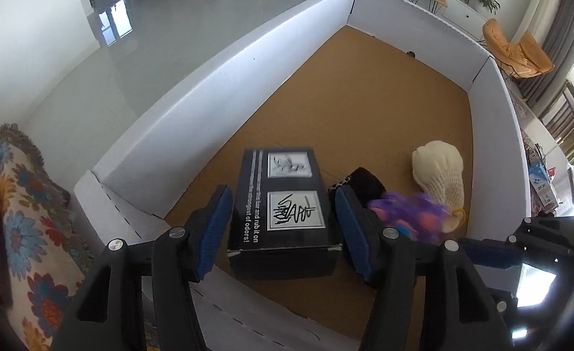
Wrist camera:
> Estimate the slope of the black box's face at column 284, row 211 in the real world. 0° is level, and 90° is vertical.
29 degrees.
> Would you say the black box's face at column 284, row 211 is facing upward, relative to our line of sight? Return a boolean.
True
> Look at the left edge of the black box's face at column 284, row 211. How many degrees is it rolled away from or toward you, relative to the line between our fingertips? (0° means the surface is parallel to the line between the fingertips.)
2 degrees away from me.
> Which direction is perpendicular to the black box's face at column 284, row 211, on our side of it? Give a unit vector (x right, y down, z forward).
[-0.01, -0.79, -0.61]
